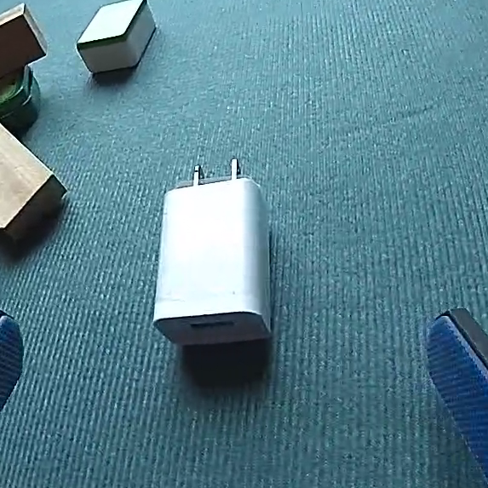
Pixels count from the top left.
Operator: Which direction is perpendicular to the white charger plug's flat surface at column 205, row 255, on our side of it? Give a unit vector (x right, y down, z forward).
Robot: (-0.21, -0.52, -0.83)
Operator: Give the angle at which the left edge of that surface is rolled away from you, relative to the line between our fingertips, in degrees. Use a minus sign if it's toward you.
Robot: 14
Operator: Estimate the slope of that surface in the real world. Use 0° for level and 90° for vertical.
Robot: 4°
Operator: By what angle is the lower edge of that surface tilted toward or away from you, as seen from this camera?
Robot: toward by 31°
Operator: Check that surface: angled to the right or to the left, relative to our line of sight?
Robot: left
